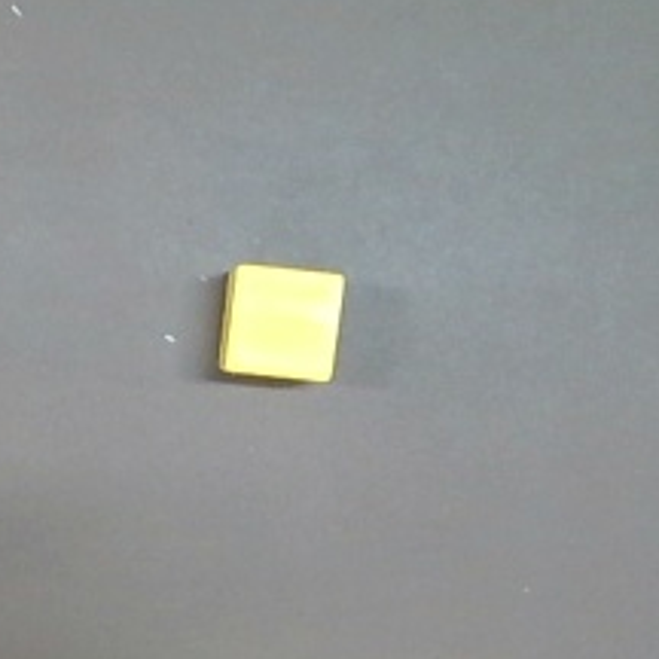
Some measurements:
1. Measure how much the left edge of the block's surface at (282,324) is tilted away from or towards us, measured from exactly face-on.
5° towards us
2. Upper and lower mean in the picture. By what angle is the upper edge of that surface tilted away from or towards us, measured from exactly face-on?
0°
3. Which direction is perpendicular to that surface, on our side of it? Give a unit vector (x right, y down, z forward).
x=0.13, y=0.00, z=-0.99
